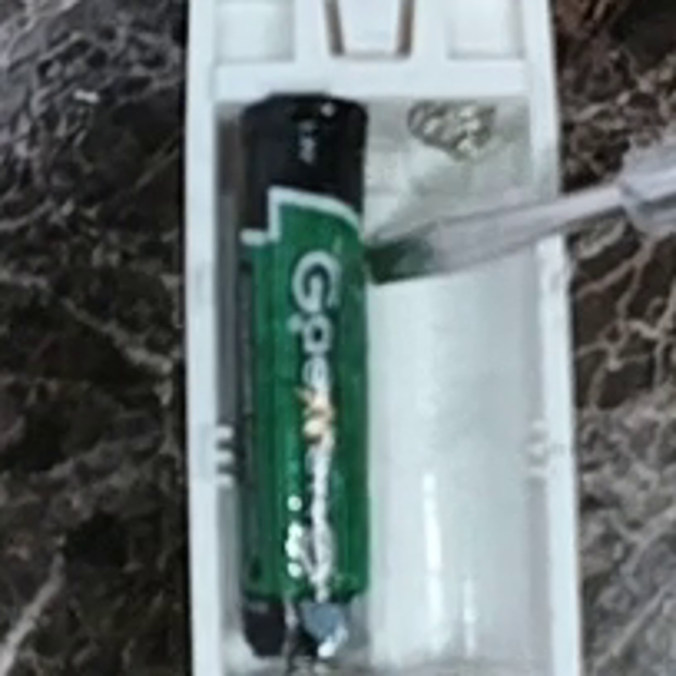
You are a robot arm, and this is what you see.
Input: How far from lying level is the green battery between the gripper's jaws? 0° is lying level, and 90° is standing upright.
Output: 3 degrees.
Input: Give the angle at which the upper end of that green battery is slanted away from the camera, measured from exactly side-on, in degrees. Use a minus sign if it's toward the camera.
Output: 5
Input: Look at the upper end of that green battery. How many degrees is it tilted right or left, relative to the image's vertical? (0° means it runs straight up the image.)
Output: 0 degrees.
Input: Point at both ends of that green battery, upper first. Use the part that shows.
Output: (x=307, y=97) and (x=305, y=657)
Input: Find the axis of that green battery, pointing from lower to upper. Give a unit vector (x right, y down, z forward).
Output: [0.00, -0.99, 0.12]
